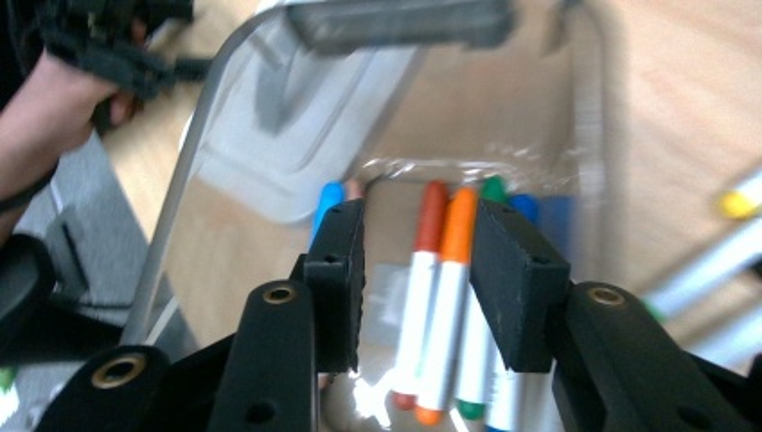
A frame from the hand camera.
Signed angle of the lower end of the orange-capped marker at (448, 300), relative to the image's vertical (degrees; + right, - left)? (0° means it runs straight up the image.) -9
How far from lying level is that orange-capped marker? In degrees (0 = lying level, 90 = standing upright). 1 degree
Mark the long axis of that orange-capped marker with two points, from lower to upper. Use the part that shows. (428, 425) and (466, 187)
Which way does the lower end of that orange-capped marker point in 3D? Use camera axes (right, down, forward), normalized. [-0.20, 0.95, -0.23]
